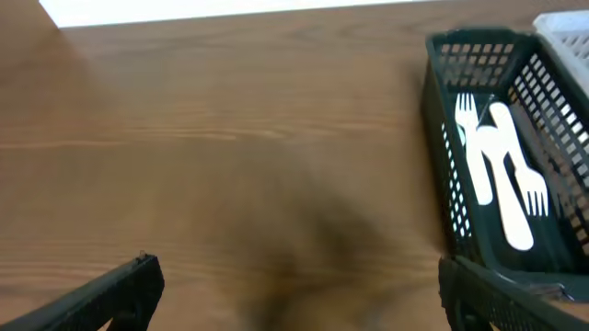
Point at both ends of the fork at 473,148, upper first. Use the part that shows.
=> 462,93 and 485,204
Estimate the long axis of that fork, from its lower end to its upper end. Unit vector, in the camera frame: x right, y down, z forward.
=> [0.19, -0.79, 0.58]
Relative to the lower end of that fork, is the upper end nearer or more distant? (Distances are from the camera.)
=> more distant
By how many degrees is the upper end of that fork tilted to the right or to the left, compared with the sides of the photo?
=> left by 12°
